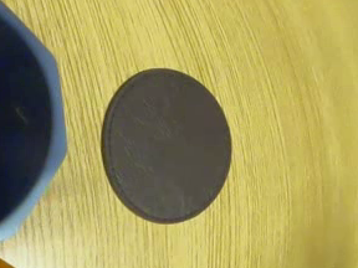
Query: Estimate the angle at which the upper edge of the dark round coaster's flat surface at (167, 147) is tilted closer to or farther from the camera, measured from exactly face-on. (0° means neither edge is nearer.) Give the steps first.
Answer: Normal (right, down, forward): (0.59, -0.11, -0.80)
Result: 5° farther.
